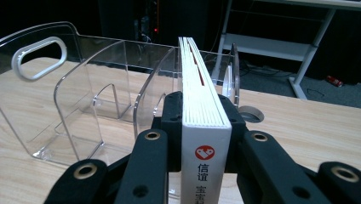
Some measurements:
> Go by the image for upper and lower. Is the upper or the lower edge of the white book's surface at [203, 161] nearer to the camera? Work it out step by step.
Normal (right, down, forward): [0.04, 0.40, -0.92]
Result: the upper edge
